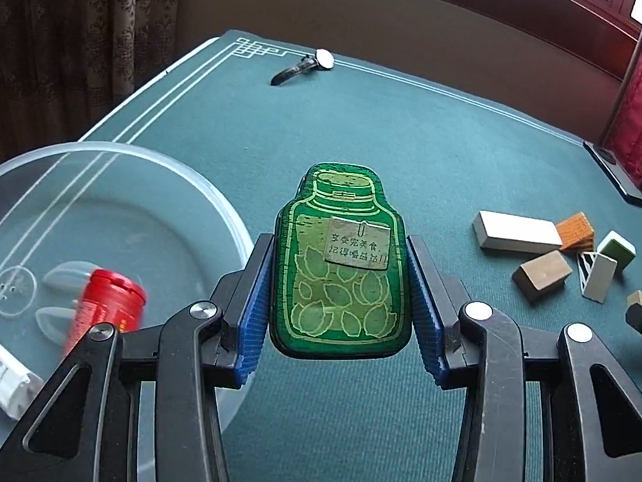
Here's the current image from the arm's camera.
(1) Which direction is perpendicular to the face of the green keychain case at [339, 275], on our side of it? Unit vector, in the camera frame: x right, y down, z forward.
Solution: (0.13, -0.34, -0.93)
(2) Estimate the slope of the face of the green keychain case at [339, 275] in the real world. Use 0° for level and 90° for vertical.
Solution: 20°.
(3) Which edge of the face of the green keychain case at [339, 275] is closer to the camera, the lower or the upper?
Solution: The lower edge.
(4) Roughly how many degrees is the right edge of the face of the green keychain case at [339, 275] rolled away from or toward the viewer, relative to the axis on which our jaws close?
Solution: Away from the viewer by 9°.
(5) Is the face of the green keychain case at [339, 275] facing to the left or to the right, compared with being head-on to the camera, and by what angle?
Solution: To the right by 10°.
